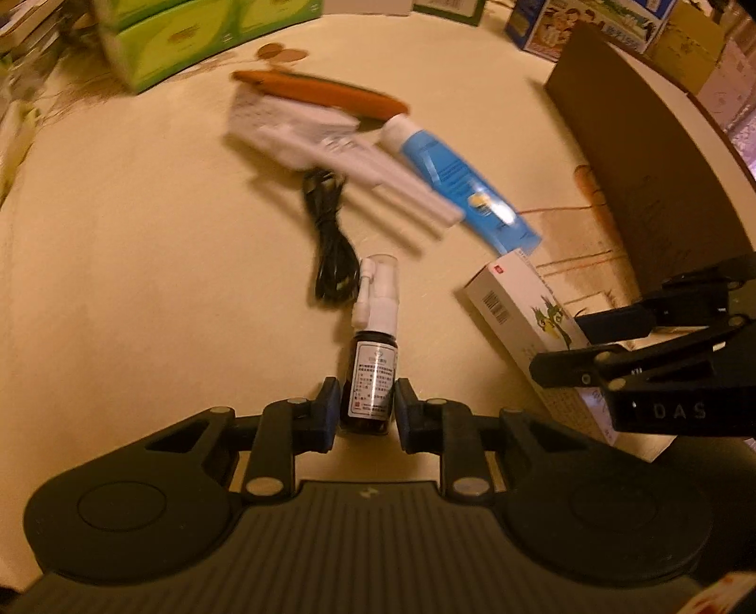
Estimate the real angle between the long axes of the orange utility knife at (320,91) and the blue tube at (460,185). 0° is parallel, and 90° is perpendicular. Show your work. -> Ends: left (231,76); right (407,115)
Axis, right to left (right, down, forward): (-0.76, 0.13, -0.63)
Other ends: right (529,253); left (387,122)
Other axis, left to right: (0.73, 0.68, 0.04)
Result: 60°
